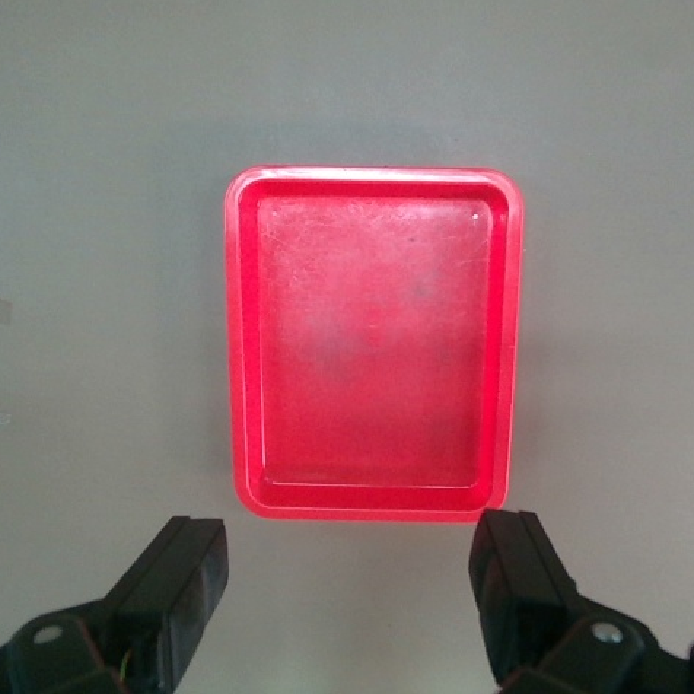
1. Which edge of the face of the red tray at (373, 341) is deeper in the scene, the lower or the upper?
Lower
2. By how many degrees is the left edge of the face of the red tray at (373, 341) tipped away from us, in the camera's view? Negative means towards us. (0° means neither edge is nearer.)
2
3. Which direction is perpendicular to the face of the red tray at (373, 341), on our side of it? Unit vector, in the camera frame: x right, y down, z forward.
[-0.09, 0.19, -0.98]
